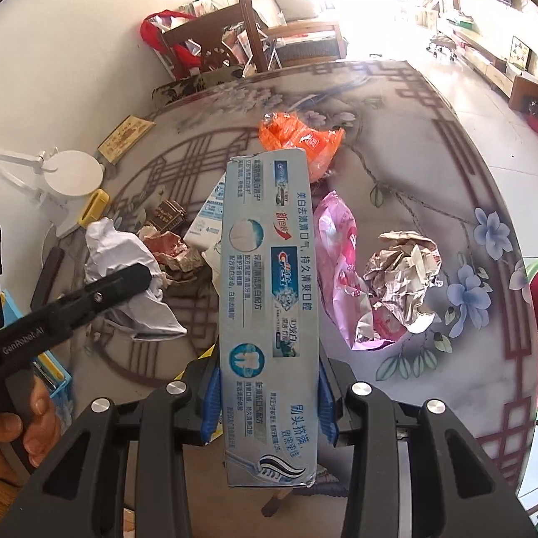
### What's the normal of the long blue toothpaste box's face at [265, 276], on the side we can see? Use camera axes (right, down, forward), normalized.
(-0.04, -0.20, -0.98)

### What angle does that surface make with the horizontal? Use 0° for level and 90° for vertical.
20 deg

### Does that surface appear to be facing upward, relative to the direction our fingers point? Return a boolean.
True

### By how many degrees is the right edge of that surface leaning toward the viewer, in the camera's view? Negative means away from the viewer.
3

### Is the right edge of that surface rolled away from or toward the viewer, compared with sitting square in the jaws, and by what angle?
3 deg toward

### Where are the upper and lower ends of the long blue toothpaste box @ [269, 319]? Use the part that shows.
[267, 148] and [271, 488]

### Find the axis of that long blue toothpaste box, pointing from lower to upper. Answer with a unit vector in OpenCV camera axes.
(-0.01, -0.98, 0.18)

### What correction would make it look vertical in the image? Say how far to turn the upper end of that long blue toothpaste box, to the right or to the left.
Turn it 1 deg right

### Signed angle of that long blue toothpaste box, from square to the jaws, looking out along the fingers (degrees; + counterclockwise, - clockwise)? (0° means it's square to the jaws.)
1

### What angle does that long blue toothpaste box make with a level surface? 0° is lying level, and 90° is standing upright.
14 deg

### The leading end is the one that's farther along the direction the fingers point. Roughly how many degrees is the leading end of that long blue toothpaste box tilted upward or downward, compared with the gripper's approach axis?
67 deg up

